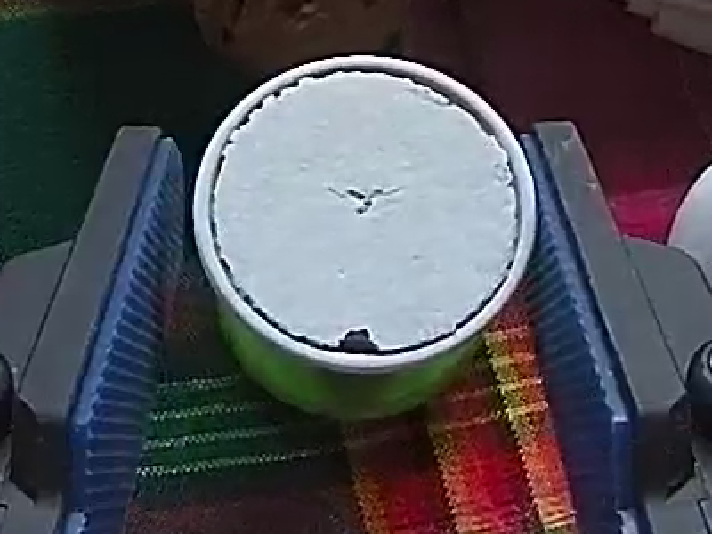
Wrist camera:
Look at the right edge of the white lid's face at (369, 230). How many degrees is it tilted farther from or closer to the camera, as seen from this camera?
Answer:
5° farther
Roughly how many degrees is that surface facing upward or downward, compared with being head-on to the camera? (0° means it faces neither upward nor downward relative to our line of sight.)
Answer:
18° up
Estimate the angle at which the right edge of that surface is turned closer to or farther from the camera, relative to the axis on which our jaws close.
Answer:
3° farther
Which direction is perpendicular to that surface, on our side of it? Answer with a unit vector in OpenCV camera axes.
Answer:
(0.07, -0.27, -0.96)
